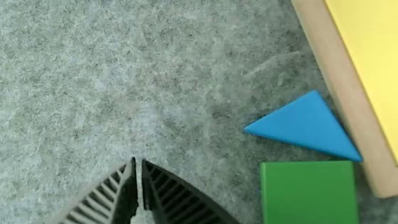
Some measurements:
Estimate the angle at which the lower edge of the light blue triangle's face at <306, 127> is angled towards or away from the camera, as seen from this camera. 6 deg towards the camera
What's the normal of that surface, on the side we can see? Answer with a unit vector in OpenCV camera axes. [-0.16, -0.15, -0.98]
